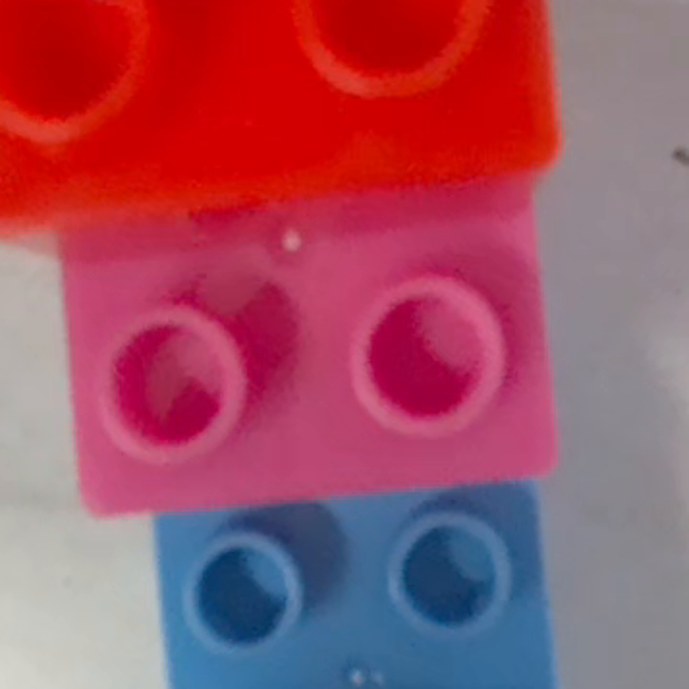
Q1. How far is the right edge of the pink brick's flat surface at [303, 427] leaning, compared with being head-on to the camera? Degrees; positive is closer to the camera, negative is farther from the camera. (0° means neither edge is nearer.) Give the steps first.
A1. Normal (right, down, forward): [0.00, 0.09, -1.00]
Result: 2

